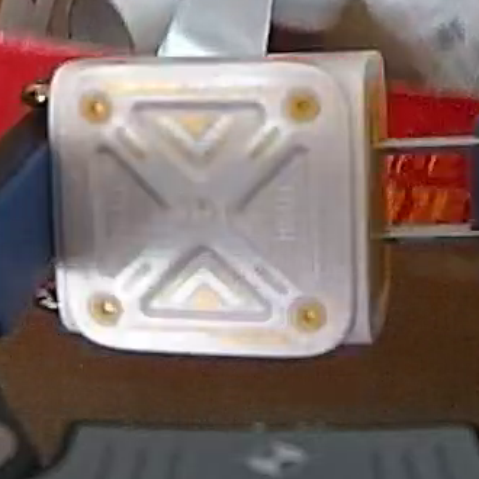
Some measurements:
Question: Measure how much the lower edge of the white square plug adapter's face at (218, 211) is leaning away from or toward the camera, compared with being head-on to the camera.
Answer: Away by 12 deg.

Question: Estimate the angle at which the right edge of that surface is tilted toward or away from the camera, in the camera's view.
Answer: Toward by 6 deg.

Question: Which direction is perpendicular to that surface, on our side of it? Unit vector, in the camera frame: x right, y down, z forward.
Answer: (-0.09, 0.23, -0.97)

